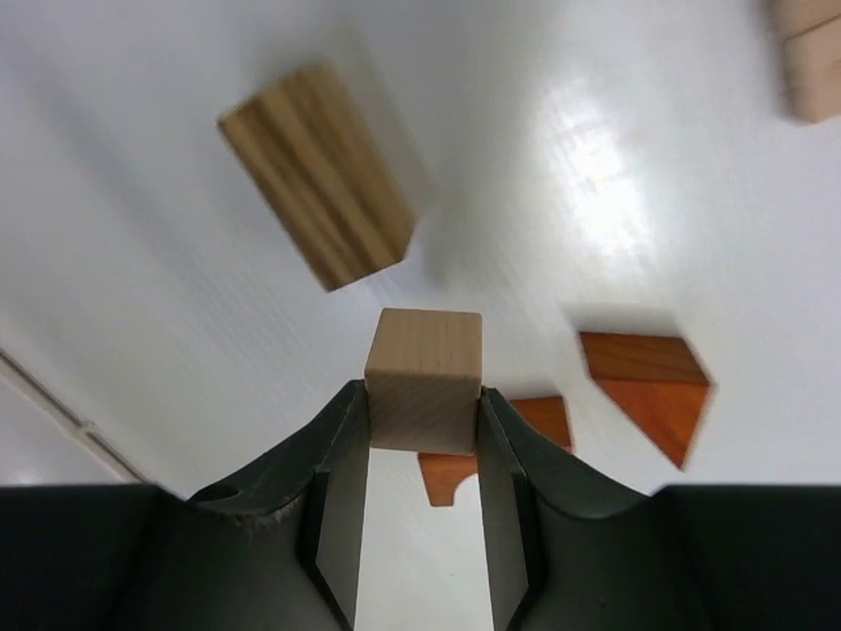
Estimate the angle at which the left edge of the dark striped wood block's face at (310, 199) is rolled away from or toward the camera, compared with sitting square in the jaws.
away by 4 deg
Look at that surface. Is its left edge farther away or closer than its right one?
farther away
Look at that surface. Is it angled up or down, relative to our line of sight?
down
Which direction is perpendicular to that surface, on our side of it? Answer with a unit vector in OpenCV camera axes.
x=-0.08, y=0.51, z=-0.86
